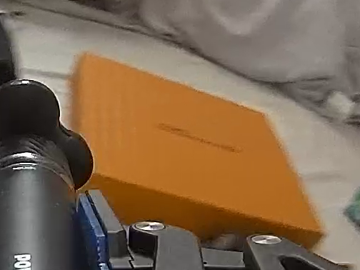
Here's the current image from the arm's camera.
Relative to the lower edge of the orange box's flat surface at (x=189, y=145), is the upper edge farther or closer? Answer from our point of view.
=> Farther
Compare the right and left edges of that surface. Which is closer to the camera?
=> The left edge
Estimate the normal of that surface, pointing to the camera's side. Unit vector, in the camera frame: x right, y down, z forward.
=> x=0.44, y=-0.77, z=-0.46
